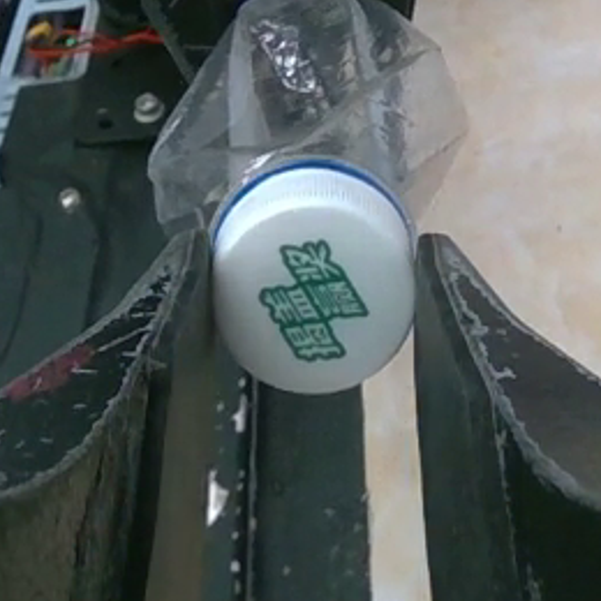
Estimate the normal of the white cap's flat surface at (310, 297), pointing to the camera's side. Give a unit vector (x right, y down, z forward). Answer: (0.00, 0.47, -0.88)
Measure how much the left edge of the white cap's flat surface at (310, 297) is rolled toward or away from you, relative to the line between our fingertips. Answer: Toward by 2°.
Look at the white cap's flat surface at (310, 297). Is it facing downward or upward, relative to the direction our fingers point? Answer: Up.
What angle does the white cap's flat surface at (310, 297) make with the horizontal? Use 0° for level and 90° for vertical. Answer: 63°.
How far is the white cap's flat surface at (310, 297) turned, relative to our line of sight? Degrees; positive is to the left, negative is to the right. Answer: -1
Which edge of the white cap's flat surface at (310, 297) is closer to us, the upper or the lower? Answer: Upper.
